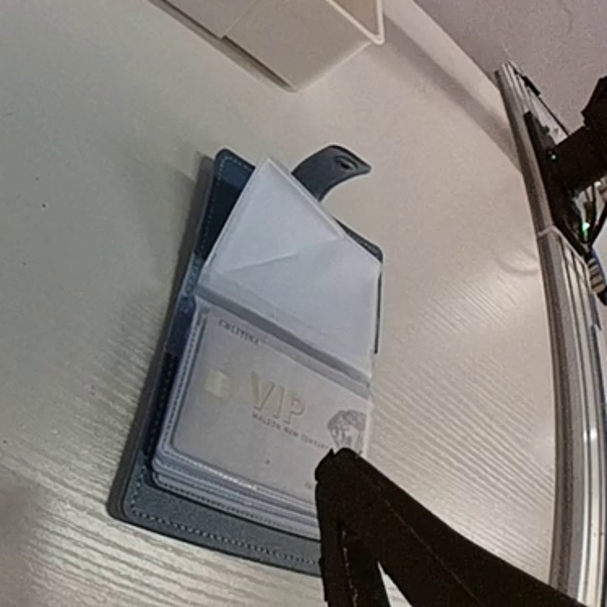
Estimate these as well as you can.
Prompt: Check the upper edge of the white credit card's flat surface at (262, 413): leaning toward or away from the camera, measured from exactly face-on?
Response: Away from the camera

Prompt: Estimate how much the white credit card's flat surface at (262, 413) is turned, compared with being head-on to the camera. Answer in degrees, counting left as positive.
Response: -40

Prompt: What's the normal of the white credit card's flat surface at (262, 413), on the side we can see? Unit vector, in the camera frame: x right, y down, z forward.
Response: (0.67, -0.32, -0.66)

